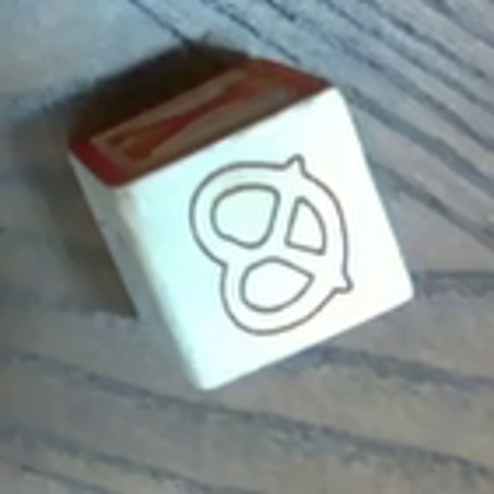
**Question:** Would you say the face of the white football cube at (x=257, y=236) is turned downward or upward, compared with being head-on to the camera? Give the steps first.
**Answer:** Normal (right, down, forward): [0.32, 0.25, -0.91]
Result: Down

